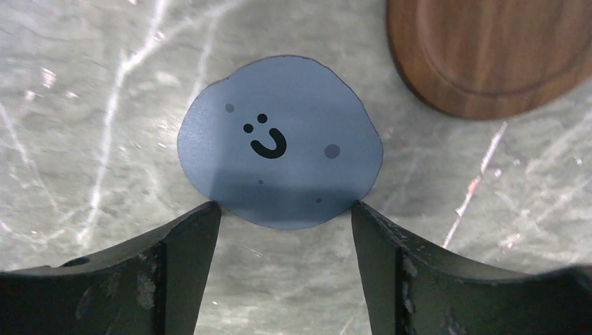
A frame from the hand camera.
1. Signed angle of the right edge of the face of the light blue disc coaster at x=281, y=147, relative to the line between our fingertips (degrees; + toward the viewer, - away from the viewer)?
0
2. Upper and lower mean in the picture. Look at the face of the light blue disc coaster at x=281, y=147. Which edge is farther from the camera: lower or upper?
the lower edge
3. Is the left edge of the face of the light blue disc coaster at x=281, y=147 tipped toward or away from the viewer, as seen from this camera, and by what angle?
away from the viewer by 3 degrees
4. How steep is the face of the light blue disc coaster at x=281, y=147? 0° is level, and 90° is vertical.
1 degree
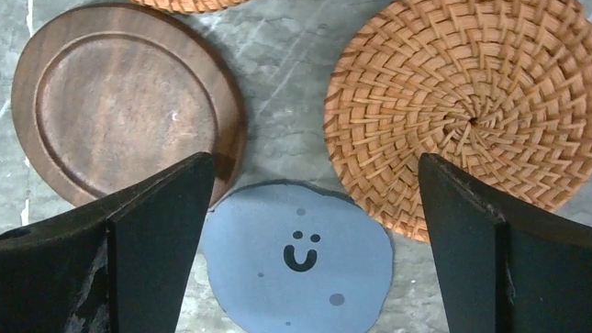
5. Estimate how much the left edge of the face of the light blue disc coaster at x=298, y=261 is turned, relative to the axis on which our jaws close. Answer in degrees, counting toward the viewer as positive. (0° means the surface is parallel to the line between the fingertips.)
-1
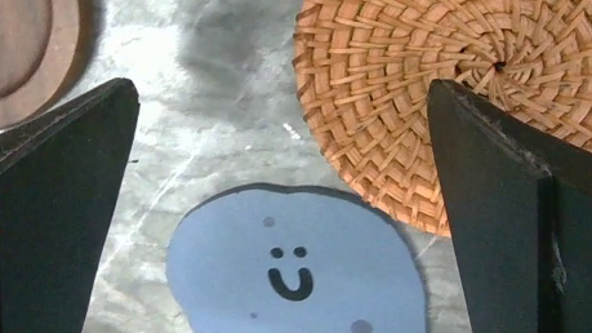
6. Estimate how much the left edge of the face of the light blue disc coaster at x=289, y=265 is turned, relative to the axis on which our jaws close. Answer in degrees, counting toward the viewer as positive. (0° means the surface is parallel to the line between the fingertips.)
-8
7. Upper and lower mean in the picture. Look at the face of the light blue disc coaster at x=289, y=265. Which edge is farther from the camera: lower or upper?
the lower edge
